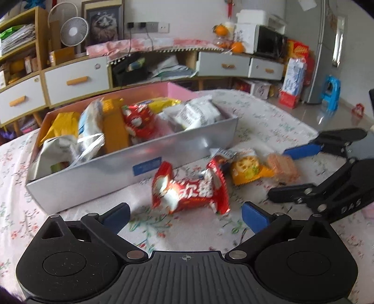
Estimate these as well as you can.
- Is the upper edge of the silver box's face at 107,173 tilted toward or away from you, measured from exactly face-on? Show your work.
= Normal (right, down, forward): [0.52, 0.53, -0.67]
Result: toward
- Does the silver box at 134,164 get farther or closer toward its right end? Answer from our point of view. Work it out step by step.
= Ends: right 240,127; left 32,206
Axis, left to right (right, down, forward): [0.85, -0.32, 0.42]
Result: farther
